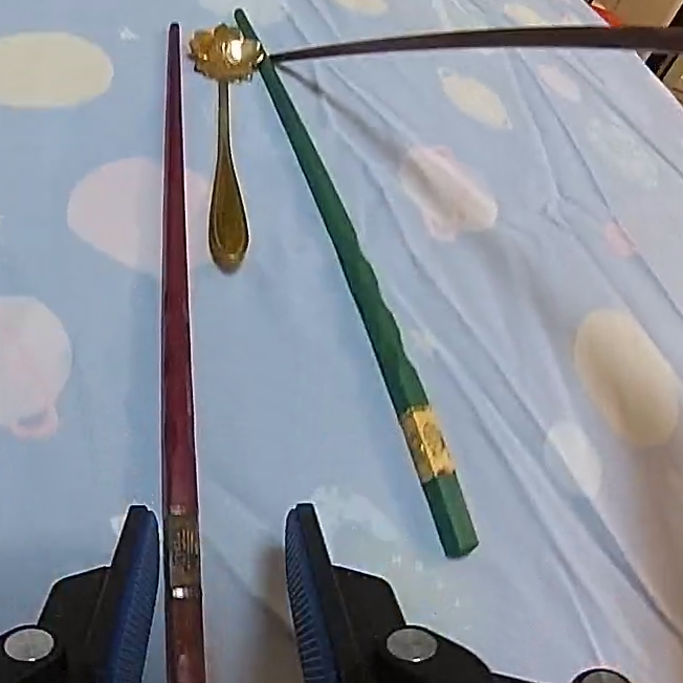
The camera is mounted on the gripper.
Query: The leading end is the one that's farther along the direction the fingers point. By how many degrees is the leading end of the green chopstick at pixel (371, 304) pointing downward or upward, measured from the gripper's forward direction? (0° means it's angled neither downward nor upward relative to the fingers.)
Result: up by 44°
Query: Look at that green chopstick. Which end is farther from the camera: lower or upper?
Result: upper
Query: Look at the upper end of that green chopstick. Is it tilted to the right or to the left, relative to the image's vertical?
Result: left
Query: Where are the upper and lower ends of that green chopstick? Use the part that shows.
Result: (261, 59) and (463, 555)
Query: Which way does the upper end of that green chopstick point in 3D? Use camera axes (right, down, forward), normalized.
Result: x=-0.30, y=-0.83, z=0.46
